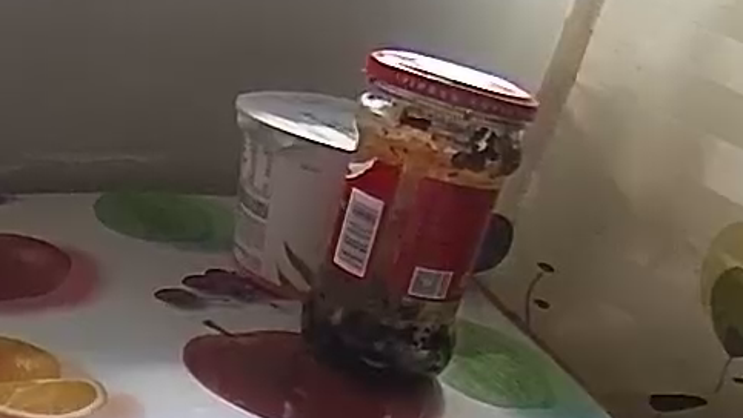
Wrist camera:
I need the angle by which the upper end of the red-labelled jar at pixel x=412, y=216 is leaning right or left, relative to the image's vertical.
16° right
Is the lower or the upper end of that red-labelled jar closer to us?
Upper
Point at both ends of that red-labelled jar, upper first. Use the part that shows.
x=455, y=62 and x=367, y=373
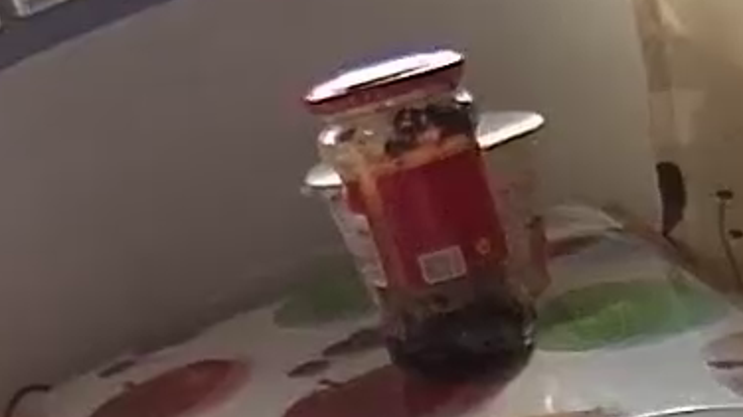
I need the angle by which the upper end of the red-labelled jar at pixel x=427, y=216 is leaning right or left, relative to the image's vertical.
15° left
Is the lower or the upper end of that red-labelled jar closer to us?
Upper
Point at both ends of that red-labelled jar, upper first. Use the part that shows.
x=383, y=61 and x=470, y=374
